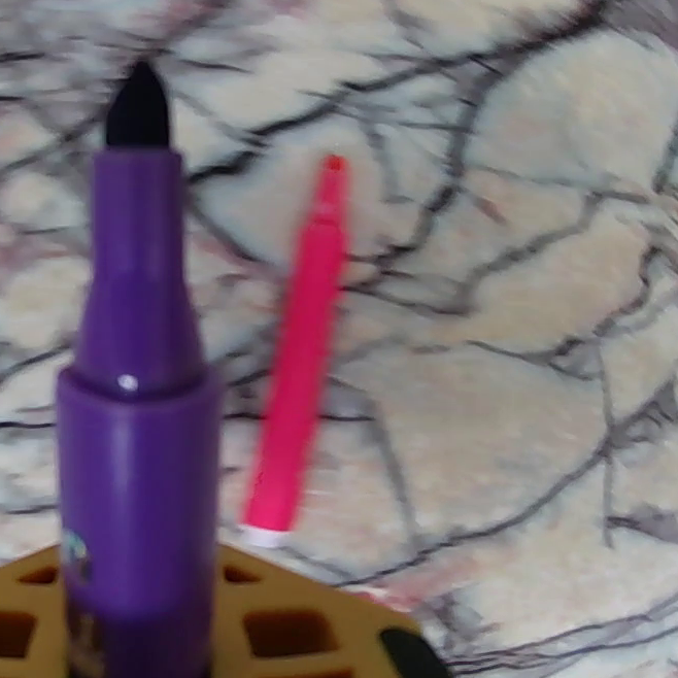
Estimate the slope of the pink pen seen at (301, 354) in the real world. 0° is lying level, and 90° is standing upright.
2°.
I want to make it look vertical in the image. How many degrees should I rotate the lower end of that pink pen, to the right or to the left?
Turn it right by 10°.
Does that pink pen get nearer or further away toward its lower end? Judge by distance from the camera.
Nearer.
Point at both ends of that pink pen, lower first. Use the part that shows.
(260, 547) and (331, 155)
